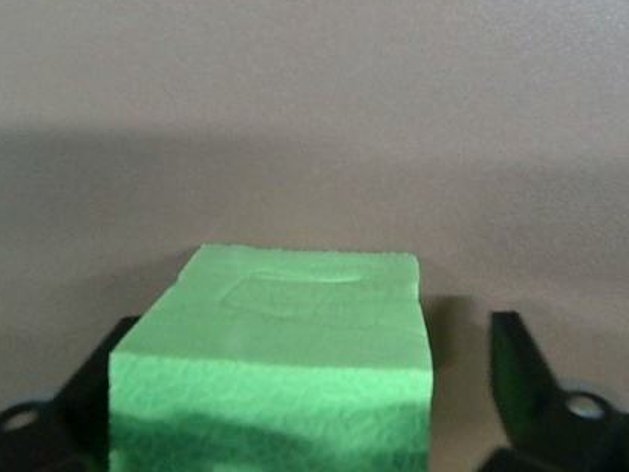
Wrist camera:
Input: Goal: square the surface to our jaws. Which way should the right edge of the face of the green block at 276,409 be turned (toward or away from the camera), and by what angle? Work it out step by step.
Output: Normal (right, down, forward): (-0.13, 0.27, -0.96)
Line between the fingertips: (1.00, -0.01, -0.08)
Result: Turn it 3 deg away from the camera
